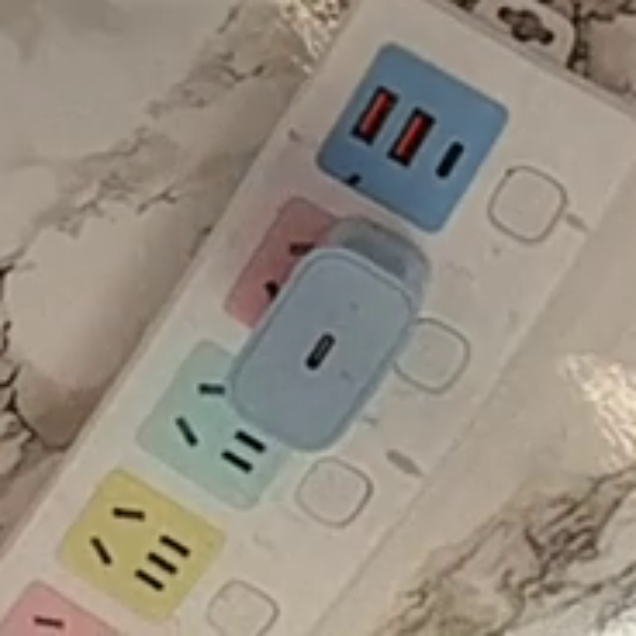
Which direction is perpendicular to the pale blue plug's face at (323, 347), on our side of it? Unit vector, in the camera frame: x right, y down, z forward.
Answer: (-0.12, 0.18, -0.98)
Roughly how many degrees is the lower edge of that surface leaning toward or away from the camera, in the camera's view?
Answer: 12° away.
